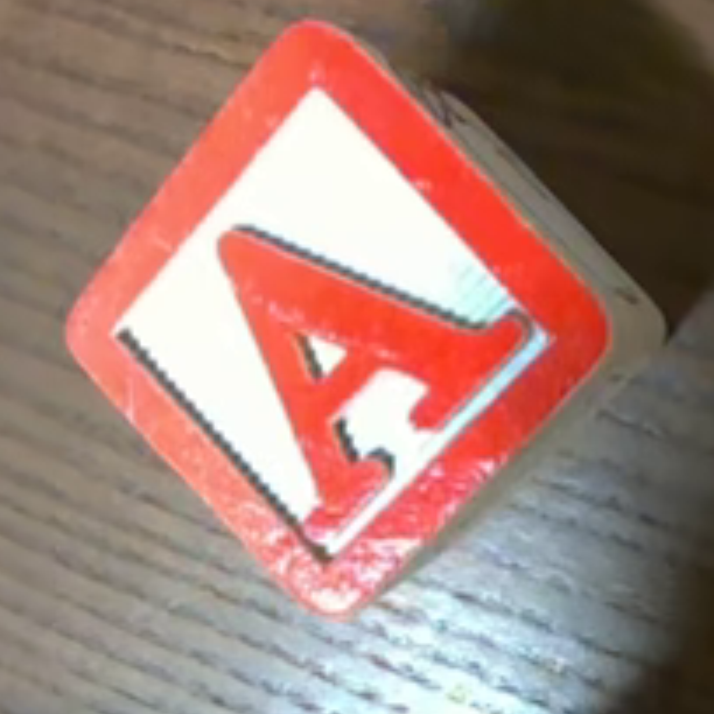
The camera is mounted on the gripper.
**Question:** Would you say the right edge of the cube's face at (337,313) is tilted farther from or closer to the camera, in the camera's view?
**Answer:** closer to the camera

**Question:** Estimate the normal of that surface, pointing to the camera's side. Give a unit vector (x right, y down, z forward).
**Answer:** [-0.37, 0.04, -0.93]

